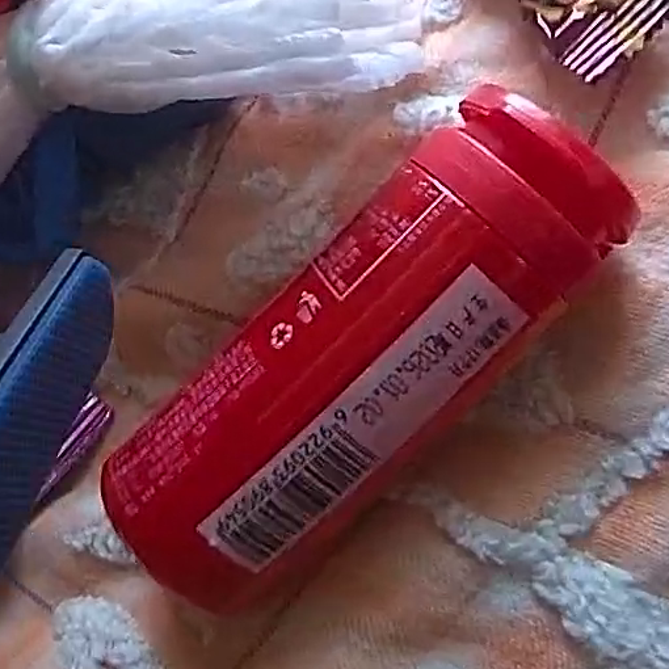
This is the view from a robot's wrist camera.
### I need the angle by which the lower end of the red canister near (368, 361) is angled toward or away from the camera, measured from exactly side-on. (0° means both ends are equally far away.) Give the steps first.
Ends: lower (148, 574); upper (576, 132)
Axis, upper to lower (right, down, forward): x=-0.68, y=0.72, z=0.16
Result: Away by 11 degrees

